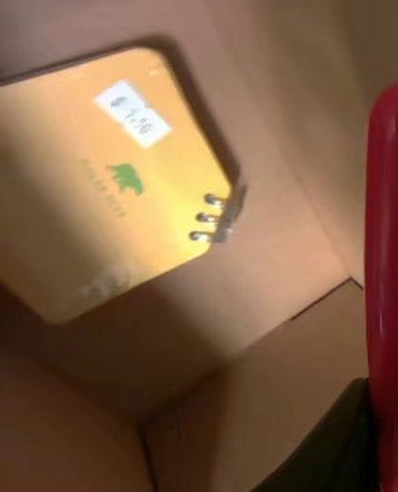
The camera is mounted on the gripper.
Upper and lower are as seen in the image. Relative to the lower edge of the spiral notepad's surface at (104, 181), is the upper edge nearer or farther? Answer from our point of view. nearer
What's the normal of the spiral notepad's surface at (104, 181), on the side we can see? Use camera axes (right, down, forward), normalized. (0.17, 0.43, -0.89)
